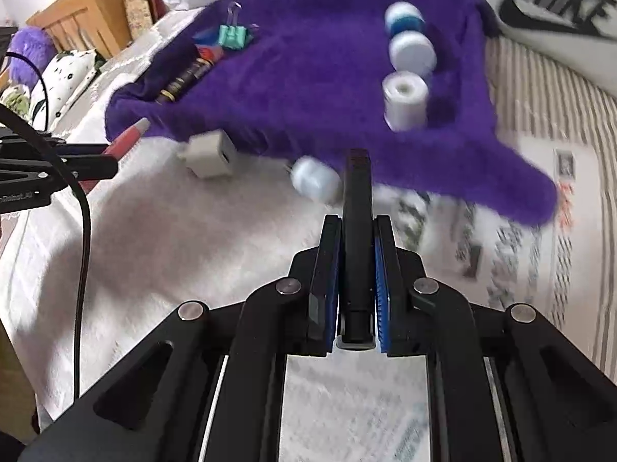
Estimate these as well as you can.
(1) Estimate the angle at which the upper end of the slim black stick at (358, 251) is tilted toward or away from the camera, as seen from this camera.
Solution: Away by 17 degrees
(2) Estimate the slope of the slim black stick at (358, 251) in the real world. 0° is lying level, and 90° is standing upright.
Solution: 6 degrees
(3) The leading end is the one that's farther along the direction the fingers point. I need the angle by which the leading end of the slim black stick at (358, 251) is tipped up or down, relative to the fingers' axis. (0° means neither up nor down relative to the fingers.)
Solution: Up by 40 degrees
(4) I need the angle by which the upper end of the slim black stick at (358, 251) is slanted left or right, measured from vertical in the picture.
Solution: 0 degrees
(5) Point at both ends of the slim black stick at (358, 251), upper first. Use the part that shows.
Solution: (357, 150) and (358, 350)
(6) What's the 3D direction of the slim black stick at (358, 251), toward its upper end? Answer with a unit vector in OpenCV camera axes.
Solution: x=0.07, y=-0.94, z=0.32
